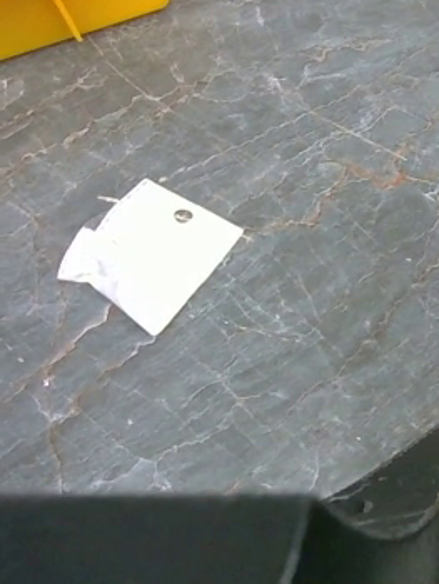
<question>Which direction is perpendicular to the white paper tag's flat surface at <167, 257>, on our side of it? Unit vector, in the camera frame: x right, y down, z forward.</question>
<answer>[0.04, -0.36, -0.93]</answer>
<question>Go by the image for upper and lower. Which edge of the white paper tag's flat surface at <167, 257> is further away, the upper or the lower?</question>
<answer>The upper edge</answer>
